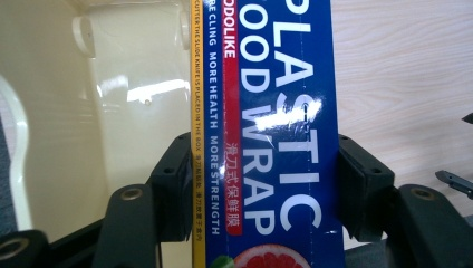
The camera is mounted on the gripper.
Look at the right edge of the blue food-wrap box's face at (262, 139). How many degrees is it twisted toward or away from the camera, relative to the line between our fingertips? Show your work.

Normal (right, down, forward): x=0.07, y=-0.13, z=-0.99
Line between the fingertips: x=1.00, y=0.01, z=0.00
Result: 4° away from the camera.

